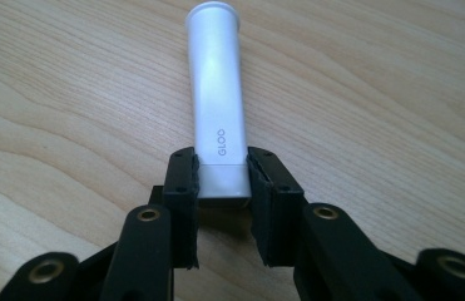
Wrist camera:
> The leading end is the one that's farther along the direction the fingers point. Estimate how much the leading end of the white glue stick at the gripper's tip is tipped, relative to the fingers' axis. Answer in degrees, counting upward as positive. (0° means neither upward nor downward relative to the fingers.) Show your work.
Ends: upper 211,1; lower 224,200
Axis, lower to upper (right, down, forward): x=-0.08, y=-0.94, z=0.32
Fingers: x=-0.12, y=-0.31, z=0.94
Result: 53
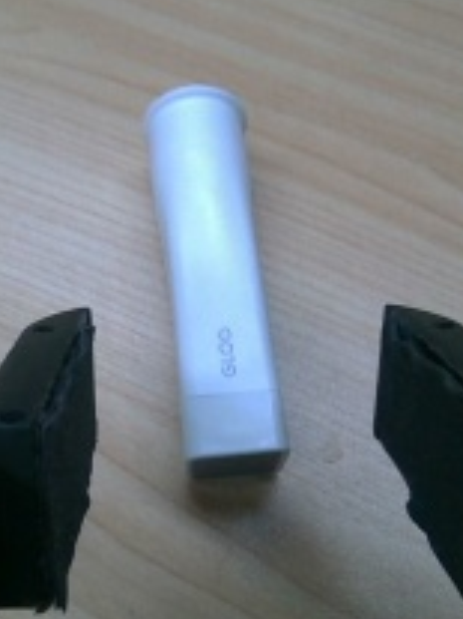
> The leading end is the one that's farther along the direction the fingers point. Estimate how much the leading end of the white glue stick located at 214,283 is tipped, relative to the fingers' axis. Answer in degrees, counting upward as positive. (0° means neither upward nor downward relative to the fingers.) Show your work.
Ends: upper 184,86; lower 242,477
Axis, lower to upper (right, down, forward): x=-0.14, y=-0.89, z=0.43
Fingers: x=-0.07, y=-0.31, z=0.95
Result: 46
